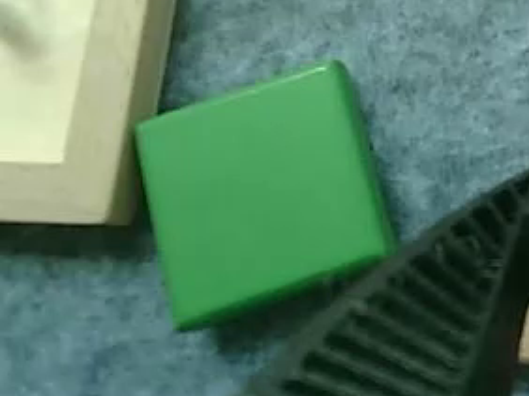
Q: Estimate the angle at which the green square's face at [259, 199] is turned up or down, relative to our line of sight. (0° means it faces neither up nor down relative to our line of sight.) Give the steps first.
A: Normal (right, down, forward): [-0.40, -0.09, -0.91]
Result: Up by 5°
